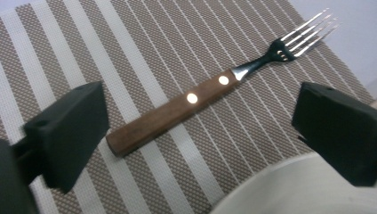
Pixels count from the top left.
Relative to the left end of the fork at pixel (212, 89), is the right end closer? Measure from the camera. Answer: nope
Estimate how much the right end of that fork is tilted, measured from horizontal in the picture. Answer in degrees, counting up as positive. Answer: 30
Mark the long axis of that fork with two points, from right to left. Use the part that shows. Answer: (336, 18) and (110, 148)
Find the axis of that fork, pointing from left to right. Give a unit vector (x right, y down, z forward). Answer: x=0.81, y=-0.47, z=0.34
